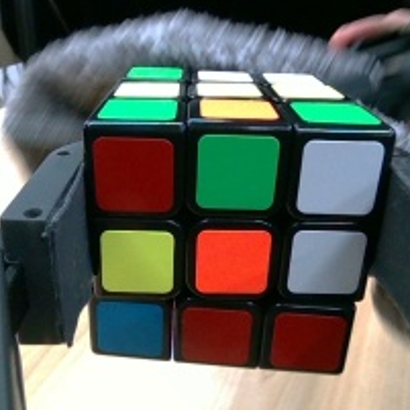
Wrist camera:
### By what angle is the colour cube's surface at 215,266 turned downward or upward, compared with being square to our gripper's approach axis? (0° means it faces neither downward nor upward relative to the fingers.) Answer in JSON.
{"direction": "down", "degrees": 4}

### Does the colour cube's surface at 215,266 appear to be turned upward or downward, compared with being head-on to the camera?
Down.

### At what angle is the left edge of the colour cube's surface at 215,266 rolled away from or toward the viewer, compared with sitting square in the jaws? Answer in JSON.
{"direction": "away", "degrees": 4}

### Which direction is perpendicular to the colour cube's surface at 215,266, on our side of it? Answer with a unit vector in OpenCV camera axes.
[-0.02, 0.45, -0.90]

